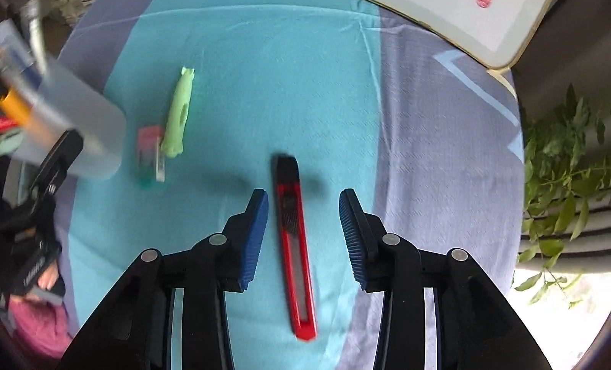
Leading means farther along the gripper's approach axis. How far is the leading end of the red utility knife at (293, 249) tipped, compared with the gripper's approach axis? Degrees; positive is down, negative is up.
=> -59
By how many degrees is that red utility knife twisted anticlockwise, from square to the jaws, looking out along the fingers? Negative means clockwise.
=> 7
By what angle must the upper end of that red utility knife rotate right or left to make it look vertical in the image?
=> turn it 7 deg right
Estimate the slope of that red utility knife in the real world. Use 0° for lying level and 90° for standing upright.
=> 1 deg
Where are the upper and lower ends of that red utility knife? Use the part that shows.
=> (283, 154) and (305, 341)
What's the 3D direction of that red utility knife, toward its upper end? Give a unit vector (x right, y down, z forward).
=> (-0.11, -0.99, 0.07)
